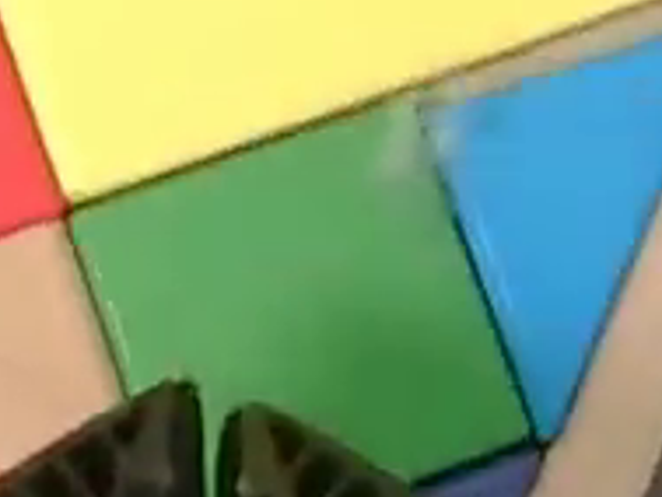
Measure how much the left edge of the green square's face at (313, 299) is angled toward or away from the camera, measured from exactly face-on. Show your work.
Normal (right, down, forward): [0.09, -0.10, -0.99]
Result: toward by 4 deg

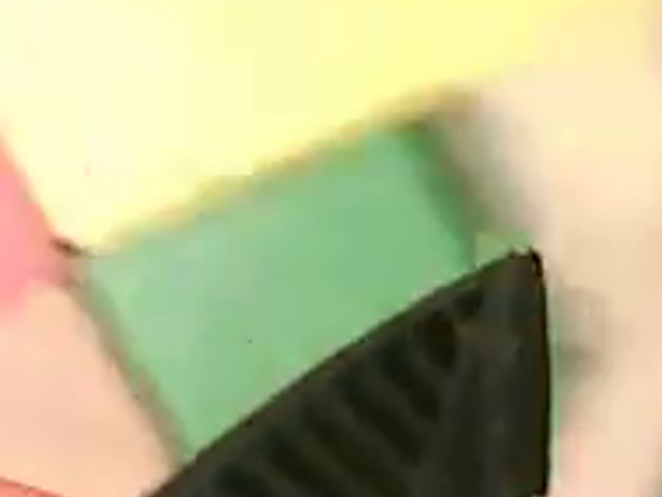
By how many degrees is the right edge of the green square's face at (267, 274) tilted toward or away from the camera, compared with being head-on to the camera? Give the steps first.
Normal (right, down, forward): [-0.16, 0.33, -0.93]
Result: toward by 12 deg

